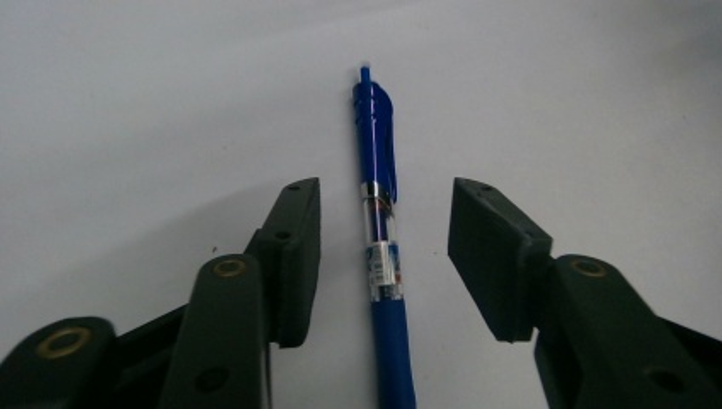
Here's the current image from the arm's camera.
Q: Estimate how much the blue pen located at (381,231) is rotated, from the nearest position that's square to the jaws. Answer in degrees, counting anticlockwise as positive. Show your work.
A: Ends: upper (369,66); lower (394,408)
Axis, lower to upper (right, down, forward): [-0.06, -0.97, 0.22]
Fingers: [0.00, -0.32, 0.95]
Result: 4
